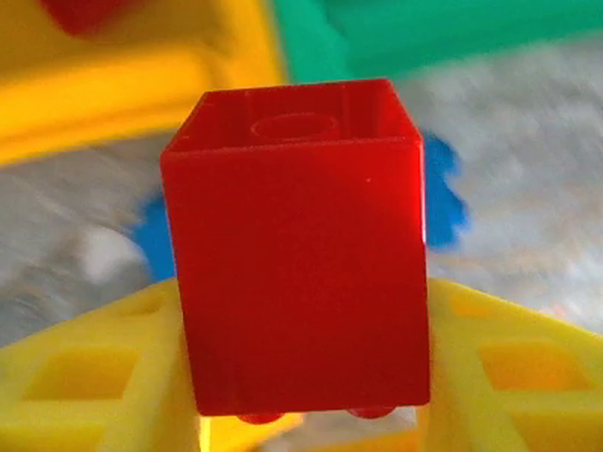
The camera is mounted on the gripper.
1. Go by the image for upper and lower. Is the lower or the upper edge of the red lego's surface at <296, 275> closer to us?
upper
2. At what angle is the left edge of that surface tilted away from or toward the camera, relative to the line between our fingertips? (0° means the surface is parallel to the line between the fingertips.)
1 degree toward
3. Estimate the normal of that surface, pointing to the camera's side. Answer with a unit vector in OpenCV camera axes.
x=0.01, y=0.43, z=-0.90
